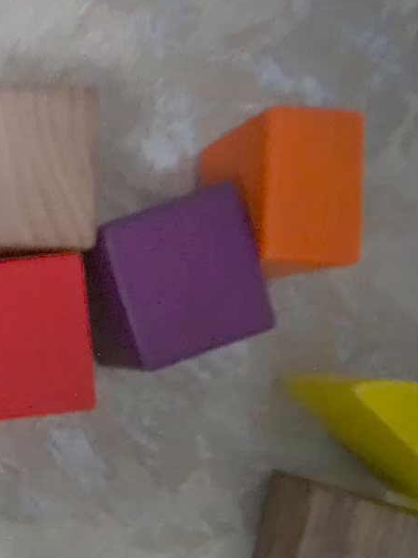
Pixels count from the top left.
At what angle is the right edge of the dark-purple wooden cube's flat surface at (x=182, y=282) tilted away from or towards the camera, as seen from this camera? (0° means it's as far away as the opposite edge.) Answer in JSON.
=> {"direction": "away", "degrees": 25}
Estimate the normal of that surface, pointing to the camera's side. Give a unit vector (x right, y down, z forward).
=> x=0.45, y=-0.06, z=-0.89
